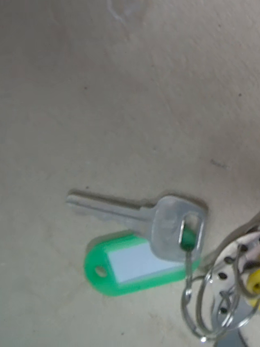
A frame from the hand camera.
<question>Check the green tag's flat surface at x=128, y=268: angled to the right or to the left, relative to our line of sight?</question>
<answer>To the left.</answer>
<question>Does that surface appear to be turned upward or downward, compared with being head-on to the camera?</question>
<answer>Downward.</answer>
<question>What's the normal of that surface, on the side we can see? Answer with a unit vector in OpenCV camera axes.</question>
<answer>(-0.50, 0.52, -0.69)</answer>
